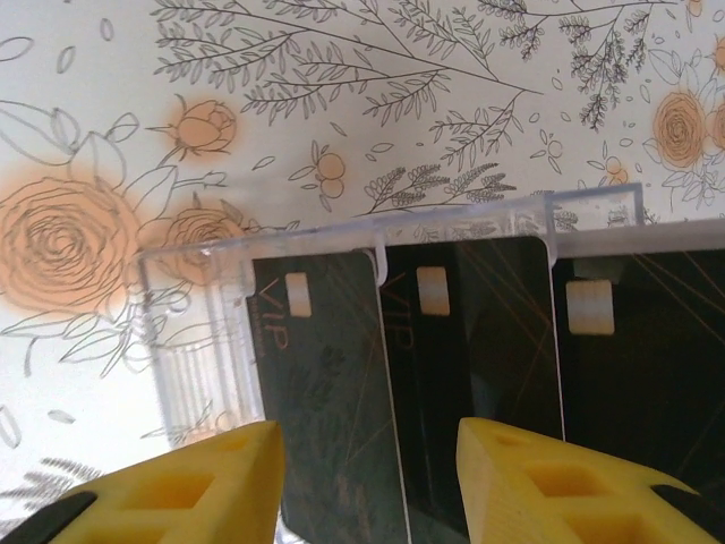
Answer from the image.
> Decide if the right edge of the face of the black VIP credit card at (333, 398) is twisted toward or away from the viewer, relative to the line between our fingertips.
toward
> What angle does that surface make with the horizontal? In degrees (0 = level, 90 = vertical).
56°
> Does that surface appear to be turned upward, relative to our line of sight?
no
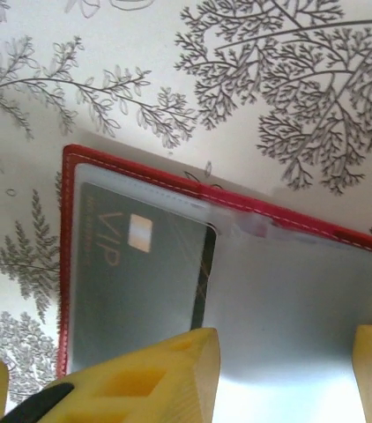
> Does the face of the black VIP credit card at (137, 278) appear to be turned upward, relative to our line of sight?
no
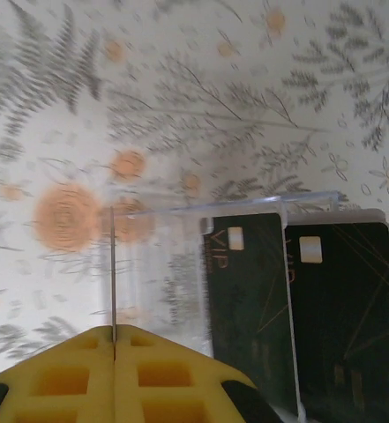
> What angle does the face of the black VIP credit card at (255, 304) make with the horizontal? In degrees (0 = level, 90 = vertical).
65°
